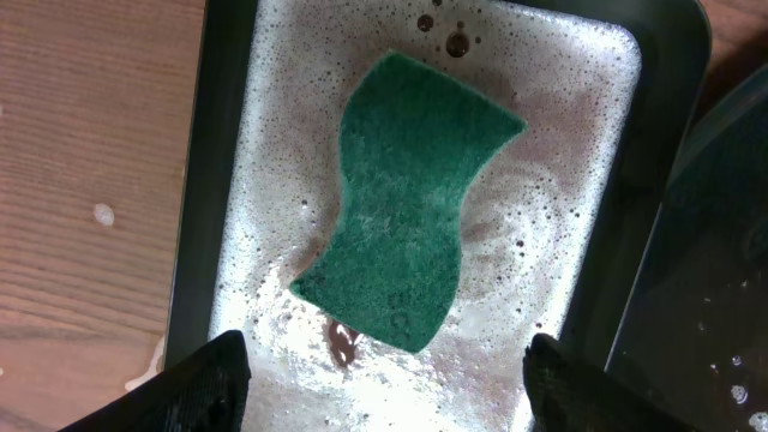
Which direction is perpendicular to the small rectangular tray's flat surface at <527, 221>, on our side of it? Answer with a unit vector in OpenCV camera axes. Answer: [0.00, 0.17, -0.99]
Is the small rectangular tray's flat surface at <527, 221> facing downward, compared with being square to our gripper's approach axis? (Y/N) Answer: N
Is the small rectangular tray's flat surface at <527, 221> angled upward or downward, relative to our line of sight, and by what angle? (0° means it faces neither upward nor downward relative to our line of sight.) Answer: 11 degrees downward
